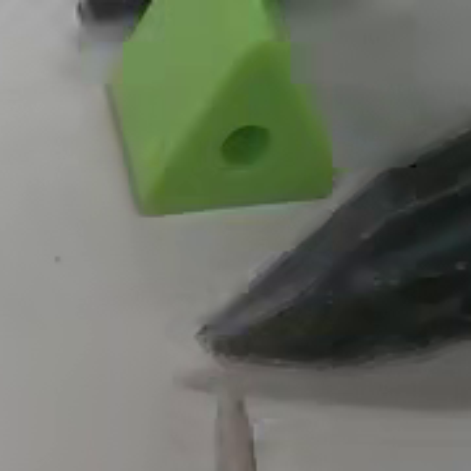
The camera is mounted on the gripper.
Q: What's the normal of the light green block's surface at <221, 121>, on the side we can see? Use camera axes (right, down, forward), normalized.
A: (0.07, 0.53, -0.84)
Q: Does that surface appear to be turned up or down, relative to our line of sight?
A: Down
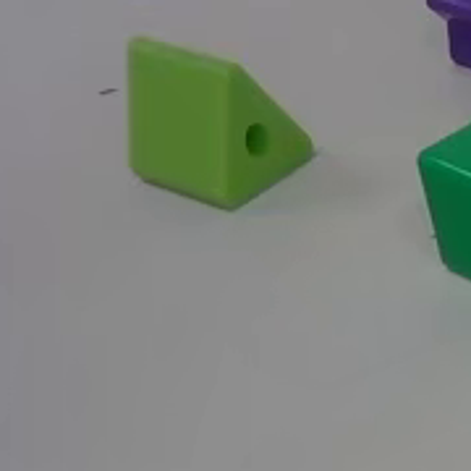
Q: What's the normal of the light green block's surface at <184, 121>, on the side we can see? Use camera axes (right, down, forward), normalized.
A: (-0.66, 0.35, -0.67)
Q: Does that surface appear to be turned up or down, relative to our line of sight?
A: Down
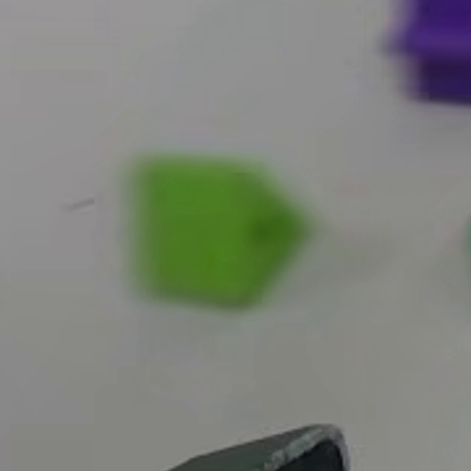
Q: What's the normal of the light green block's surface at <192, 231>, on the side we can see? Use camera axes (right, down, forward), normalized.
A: (-0.48, 0.39, -0.79)
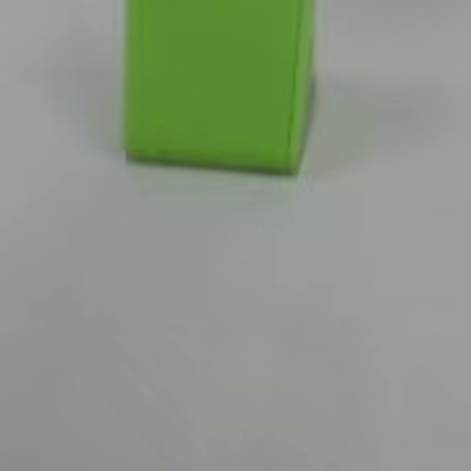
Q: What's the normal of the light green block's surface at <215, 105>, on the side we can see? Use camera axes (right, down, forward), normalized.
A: (-0.14, 0.35, -0.93)
